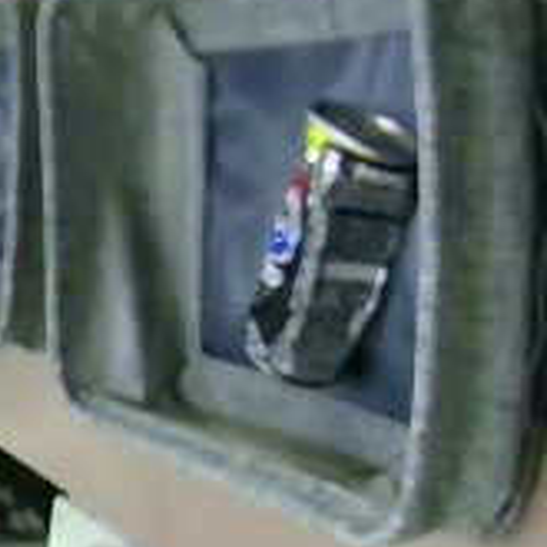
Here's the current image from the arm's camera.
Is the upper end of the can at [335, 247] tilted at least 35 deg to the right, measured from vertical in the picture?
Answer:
No
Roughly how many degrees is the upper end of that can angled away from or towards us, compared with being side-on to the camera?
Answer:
Towards us by 23 deg
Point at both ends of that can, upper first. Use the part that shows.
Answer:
[380, 113] and [283, 379]
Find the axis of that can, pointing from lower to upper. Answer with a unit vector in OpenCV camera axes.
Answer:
x=0.33, y=-0.84, z=-0.42
